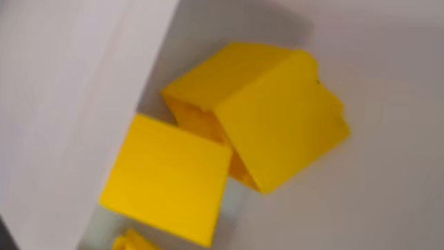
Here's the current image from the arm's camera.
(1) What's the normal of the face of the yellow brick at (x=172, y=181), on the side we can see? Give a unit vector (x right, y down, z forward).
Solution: x=0.53, y=0.18, z=-0.83
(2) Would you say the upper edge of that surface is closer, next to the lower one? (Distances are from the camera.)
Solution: Yes.
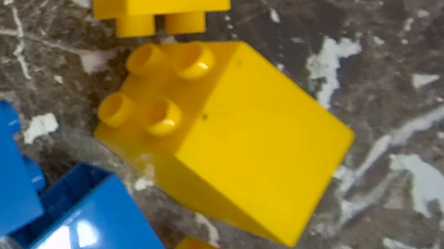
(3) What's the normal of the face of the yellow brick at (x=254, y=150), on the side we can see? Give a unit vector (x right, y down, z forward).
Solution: x=0.70, y=0.13, z=-0.71
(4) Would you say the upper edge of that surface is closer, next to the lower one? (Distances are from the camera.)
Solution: Yes.
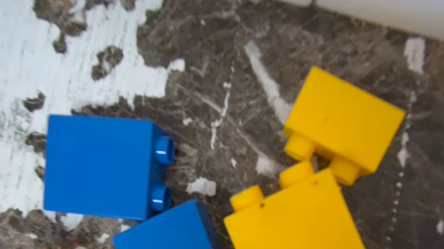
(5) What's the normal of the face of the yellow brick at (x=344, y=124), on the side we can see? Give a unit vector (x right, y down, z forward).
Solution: x=-0.15, y=-0.21, z=-0.97
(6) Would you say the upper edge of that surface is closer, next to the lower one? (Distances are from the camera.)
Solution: No.
